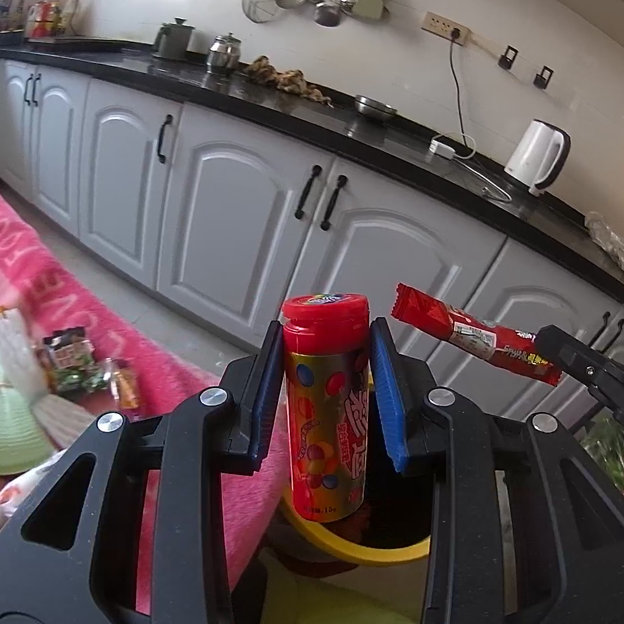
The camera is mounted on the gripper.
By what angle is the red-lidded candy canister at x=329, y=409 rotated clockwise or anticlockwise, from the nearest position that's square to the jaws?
Anticlockwise by 1°.
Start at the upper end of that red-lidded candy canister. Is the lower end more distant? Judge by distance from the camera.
Yes.
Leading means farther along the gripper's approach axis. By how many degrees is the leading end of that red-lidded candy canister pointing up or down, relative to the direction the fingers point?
Up by 74°.
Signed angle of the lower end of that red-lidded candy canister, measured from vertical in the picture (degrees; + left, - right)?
-1
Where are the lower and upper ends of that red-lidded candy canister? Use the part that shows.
x=330, y=523 and x=327, y=294
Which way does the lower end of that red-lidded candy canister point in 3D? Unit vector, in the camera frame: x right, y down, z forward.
(0.02, 0.99, 0.17)
